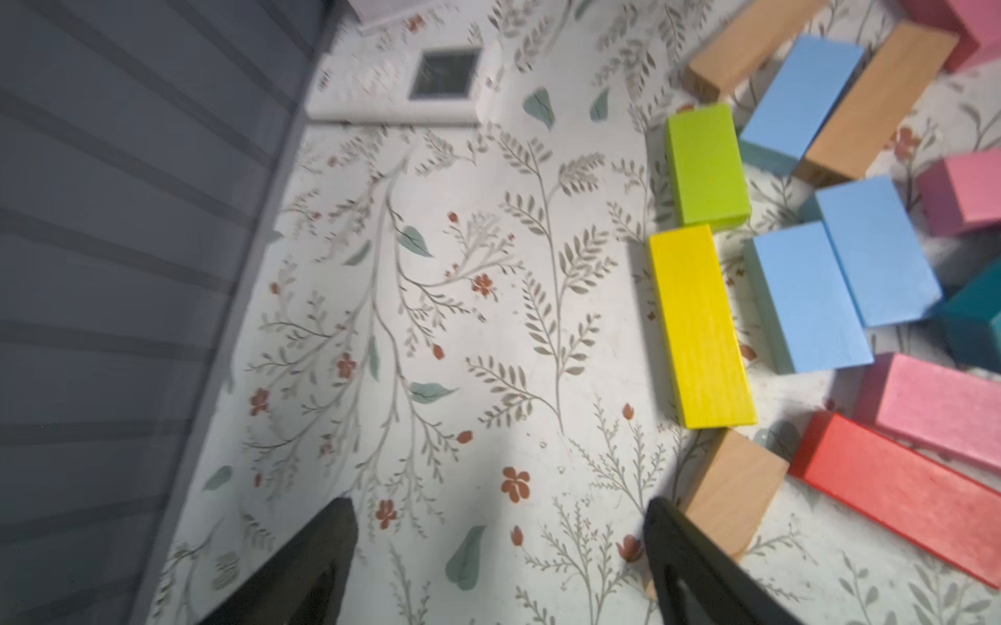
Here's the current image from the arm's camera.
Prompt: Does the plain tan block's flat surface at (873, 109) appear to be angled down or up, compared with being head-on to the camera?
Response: Up

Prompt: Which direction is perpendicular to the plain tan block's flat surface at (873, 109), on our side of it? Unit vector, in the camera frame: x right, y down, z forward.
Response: x=-0.28, y=-0.22, z=-0.94

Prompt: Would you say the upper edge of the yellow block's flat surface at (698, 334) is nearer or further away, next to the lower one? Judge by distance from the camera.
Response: Further away

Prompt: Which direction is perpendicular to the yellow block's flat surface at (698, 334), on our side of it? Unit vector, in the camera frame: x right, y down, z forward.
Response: x=-0.26, y=-0.21, z=-0.94

